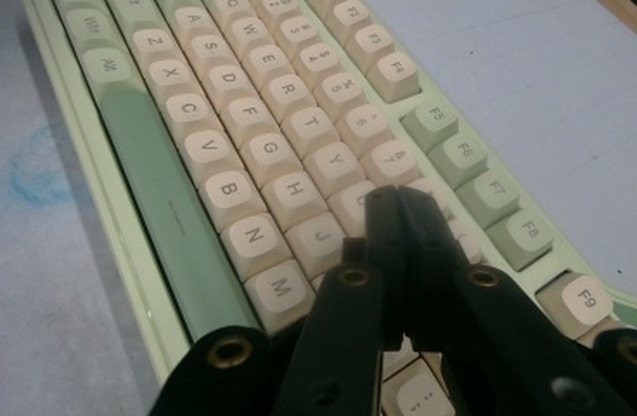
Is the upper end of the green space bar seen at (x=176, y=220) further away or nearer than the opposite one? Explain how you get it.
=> Ends: upper (x=120, y=87); lower (x=228, y=342)
Axis, lower to upper (right, down, forward): x=-0.47, y=-0.79, z=0.40
Result: further away
